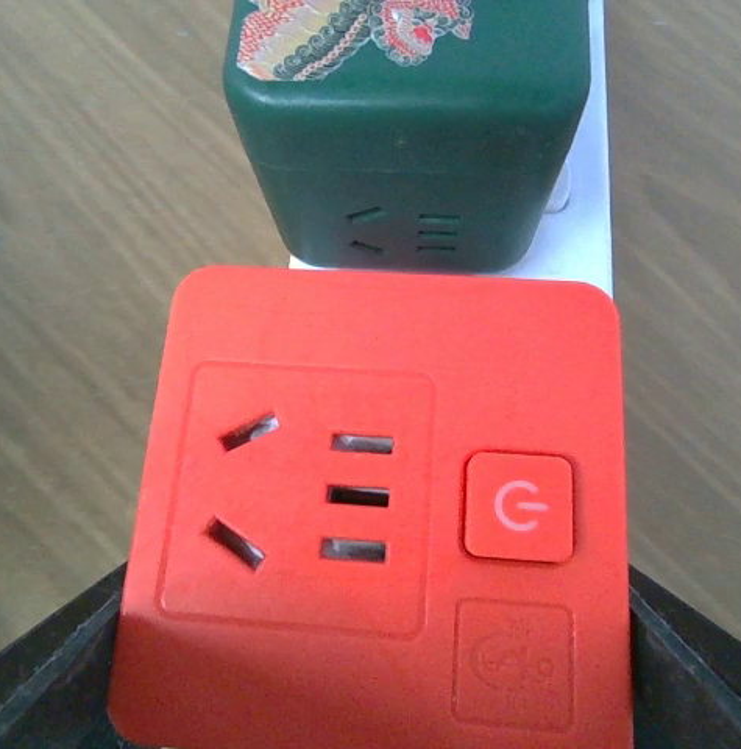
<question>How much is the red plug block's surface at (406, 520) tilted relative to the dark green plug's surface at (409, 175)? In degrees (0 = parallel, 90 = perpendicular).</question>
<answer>90°</answer>
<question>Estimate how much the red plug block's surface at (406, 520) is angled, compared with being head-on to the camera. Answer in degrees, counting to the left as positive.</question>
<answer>1</answer>
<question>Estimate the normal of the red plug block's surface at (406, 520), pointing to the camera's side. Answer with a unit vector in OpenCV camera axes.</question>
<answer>x=-0.08, y=-0.25, z=-0.96</answer>
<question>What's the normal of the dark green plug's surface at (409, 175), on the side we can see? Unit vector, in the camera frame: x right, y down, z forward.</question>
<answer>x=-0.08, y=0.96, z=-0.25</answer>
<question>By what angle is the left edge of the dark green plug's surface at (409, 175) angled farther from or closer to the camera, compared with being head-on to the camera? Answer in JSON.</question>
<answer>{"direction": "farther", "degrees": 6}</answer>
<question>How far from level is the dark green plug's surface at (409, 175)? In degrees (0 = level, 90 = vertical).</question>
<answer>89°</answer>
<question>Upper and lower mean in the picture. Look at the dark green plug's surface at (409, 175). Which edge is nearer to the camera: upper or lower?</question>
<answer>Upper</answer>
